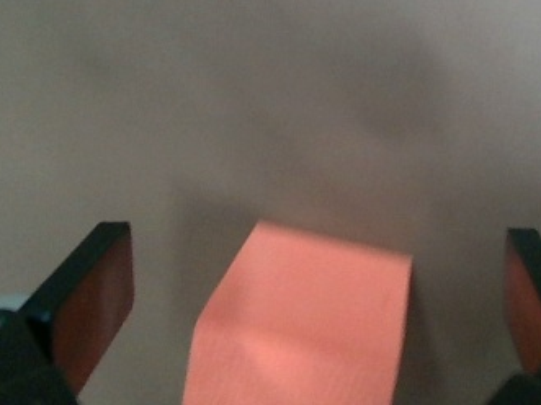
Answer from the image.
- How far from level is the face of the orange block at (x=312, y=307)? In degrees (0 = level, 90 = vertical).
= 88°
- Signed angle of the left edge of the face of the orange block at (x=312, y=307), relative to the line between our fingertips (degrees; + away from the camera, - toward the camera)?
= -13
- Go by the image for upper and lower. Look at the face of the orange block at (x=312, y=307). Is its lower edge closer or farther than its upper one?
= closer
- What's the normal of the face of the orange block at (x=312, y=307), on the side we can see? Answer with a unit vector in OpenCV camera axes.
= (0.16, -0.88, -0.45)
